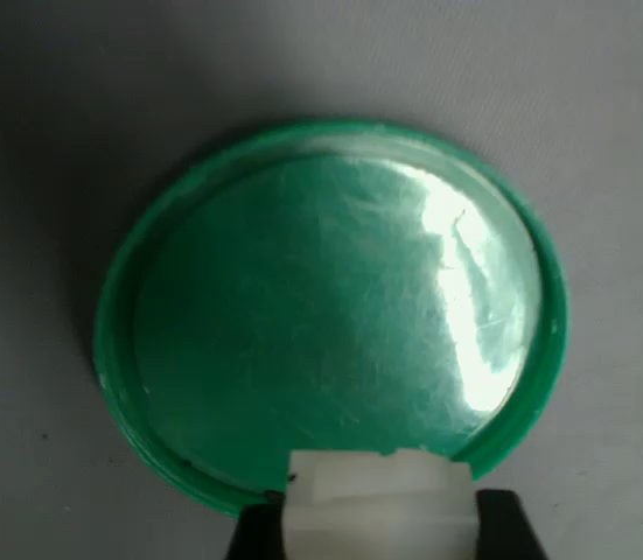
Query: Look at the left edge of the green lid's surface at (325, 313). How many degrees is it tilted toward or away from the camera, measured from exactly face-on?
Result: toward by 5 degrees
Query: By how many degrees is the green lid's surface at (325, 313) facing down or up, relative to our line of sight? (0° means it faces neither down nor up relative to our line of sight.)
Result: down by 26 degrees
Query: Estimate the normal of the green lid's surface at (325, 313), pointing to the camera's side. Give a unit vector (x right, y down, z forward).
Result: [0.07, 0.39, -0.92]
